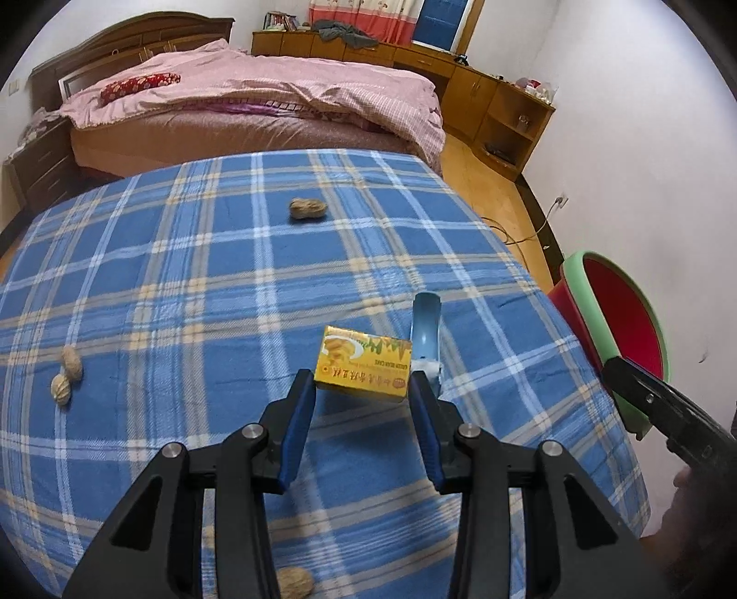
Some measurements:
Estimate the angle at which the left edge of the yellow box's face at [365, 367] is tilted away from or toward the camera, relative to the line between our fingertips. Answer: Toward by 5 degrees.
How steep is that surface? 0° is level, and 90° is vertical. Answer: 16 degrees.
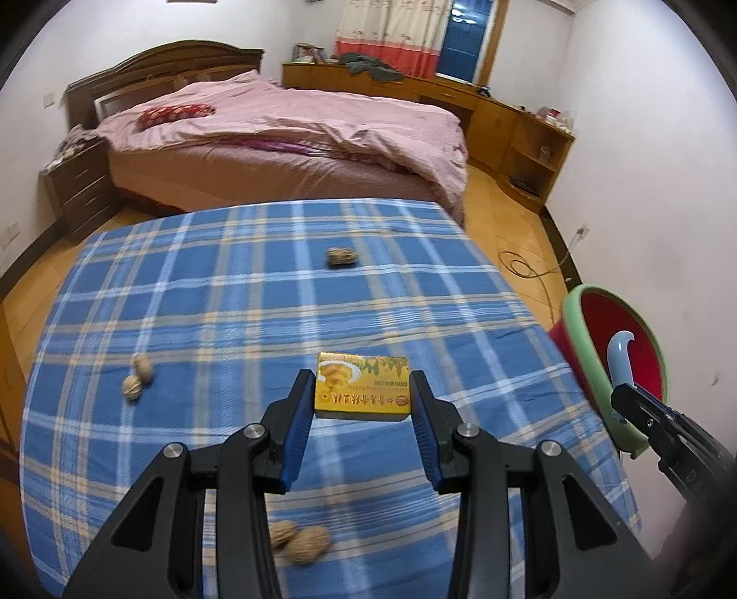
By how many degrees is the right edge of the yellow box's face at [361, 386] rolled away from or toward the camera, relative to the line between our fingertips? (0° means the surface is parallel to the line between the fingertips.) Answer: Away by 6 degrees.
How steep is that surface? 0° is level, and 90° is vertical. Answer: 10 degrees.
